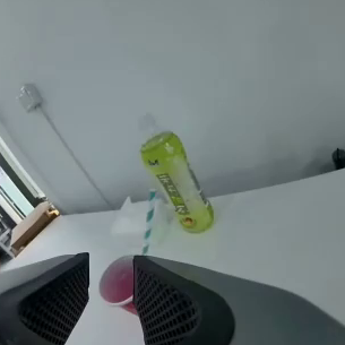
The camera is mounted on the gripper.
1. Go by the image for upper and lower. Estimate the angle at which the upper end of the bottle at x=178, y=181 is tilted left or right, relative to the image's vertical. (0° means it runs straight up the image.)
Left by 29°.
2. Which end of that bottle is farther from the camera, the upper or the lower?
Lower.
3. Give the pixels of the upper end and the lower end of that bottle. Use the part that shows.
x=152, y=136 and x=204, y=230
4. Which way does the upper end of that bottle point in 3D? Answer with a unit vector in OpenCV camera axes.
[-0.45, -0.79, -0.41]
